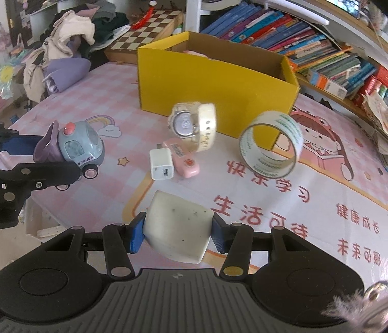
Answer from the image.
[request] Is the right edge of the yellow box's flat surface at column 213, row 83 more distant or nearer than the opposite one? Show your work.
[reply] Normal (right, down, forward): x=-0.34, y=0.70, z=-0.63
Result: nearer
